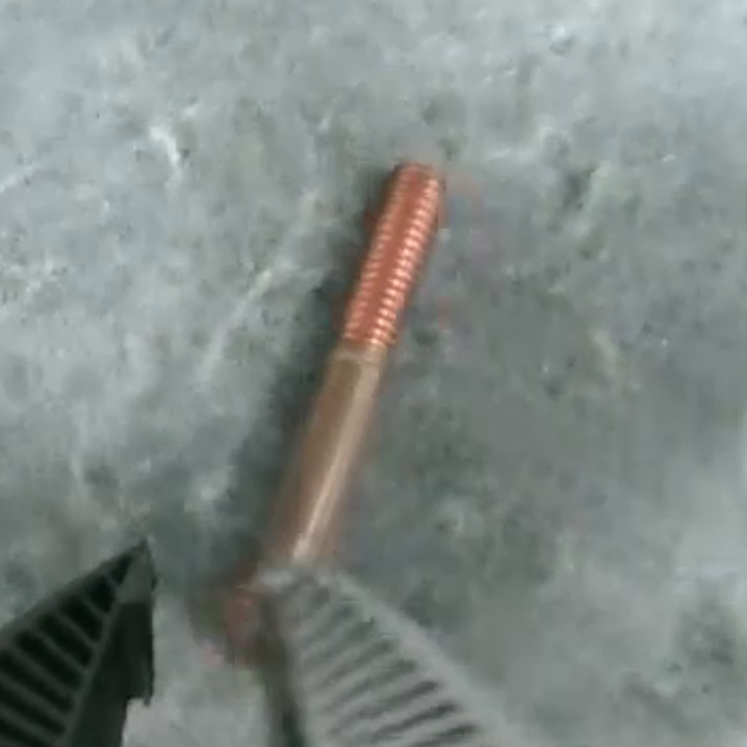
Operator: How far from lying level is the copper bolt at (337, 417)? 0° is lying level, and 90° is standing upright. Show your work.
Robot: Ends: upper (430, 168); lower (247, 657)
Axis, lower to upper (right, down, forward): [0.34, -0.94, 0.07]
Up: [0.18, -0.03, -0.98]
Result: 1°.
